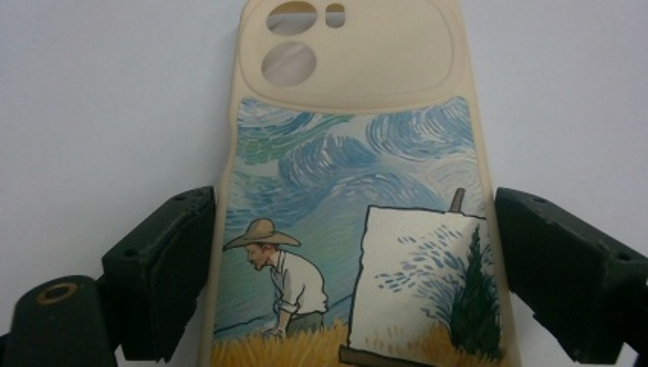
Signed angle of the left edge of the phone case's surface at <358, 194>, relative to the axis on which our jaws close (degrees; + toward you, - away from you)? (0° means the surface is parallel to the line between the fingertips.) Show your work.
Normal (right, down, forward): [-0.02, -0.34, -0.94]
Line between the fingertips: [1.00, 0.00, 0.00]
Result: -1
